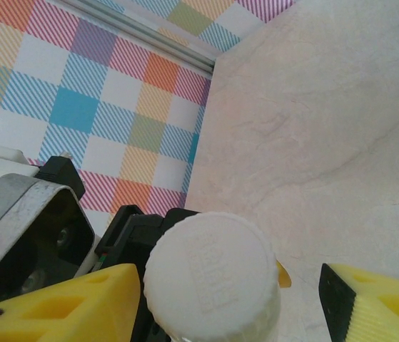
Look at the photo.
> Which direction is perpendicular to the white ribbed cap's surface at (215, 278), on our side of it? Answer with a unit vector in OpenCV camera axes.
[-0.20, -0.66, -0.72]
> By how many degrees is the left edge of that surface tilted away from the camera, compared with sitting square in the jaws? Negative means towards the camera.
7
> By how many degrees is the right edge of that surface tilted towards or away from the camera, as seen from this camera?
10 degrees towards
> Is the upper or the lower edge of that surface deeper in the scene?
upper
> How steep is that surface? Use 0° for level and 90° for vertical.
49 degrees
